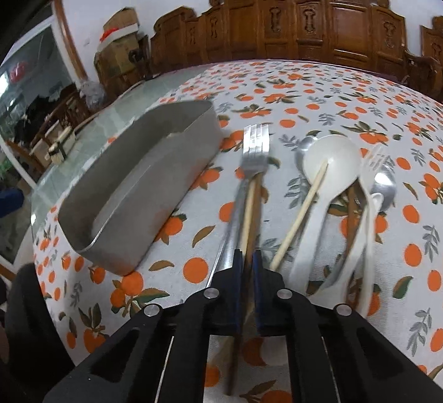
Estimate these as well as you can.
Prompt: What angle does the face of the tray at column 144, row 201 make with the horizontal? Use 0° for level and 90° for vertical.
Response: 90°.

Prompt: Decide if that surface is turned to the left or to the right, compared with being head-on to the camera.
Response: To the right.

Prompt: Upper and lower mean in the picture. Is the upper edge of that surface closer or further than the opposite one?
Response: Closer.

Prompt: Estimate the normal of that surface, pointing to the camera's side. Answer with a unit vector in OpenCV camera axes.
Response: x=0.84, y=0.25, z=-0.49

